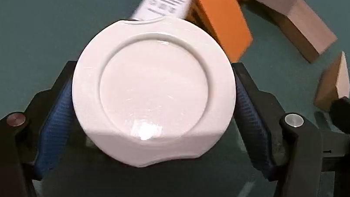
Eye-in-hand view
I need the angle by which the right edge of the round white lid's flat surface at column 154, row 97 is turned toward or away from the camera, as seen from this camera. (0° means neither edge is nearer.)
3° away from the camera
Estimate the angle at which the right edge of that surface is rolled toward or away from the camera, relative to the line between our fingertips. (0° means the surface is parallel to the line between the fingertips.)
2° away from the camera
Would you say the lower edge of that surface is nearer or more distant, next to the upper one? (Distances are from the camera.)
Nearer
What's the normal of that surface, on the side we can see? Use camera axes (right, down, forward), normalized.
[0.12, -0.31, -0.94]
